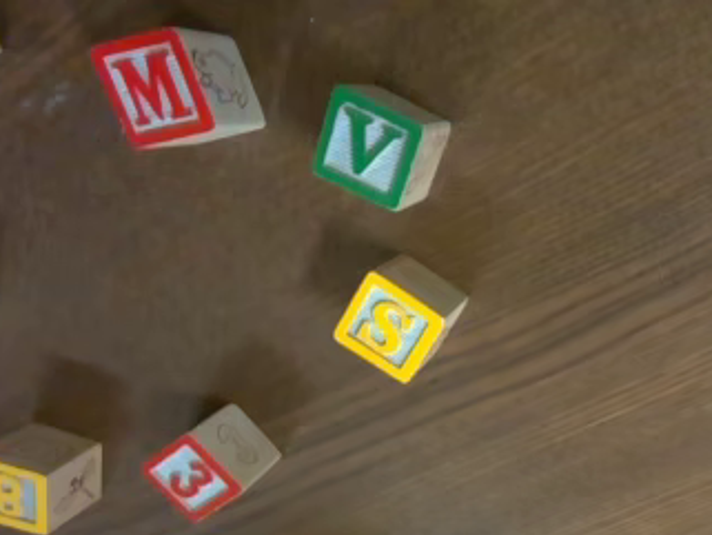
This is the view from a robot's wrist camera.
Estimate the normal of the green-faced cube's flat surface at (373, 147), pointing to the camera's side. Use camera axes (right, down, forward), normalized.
[-0.40, 0.23, -0.89]
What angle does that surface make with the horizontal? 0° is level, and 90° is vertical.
1 degree
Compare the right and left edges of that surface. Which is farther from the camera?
left
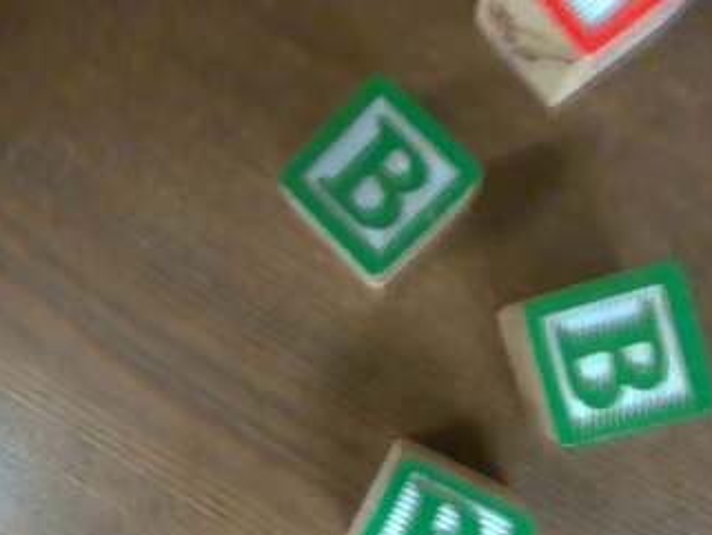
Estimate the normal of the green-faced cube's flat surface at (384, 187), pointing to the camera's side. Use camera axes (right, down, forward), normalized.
[-0.02, -0.11, -0.99]
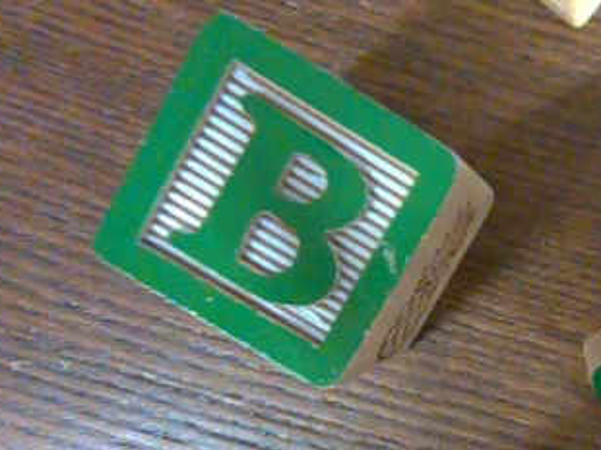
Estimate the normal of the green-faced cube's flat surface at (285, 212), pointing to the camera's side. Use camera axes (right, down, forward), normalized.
[-0.39, -0.06, -0.92]
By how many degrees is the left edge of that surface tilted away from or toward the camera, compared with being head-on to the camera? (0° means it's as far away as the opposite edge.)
away by 24 degrees
